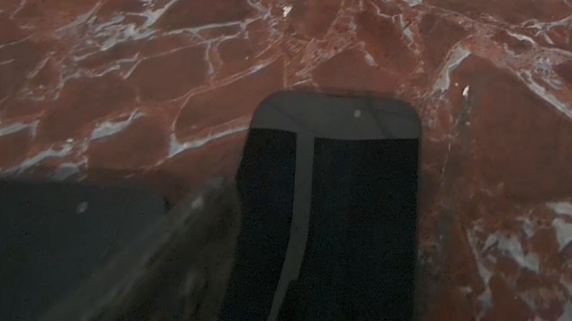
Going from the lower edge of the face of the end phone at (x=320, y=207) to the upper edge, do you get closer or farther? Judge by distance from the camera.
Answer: Farther
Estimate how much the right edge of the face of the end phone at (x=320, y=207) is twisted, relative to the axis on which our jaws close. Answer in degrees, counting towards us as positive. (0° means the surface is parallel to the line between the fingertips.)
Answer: -7
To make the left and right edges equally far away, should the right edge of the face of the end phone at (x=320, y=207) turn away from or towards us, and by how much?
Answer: Turn it 5° away from us
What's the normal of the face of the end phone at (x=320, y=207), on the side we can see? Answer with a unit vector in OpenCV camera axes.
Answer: x=-0.15, y=-0.33, z=-0.93
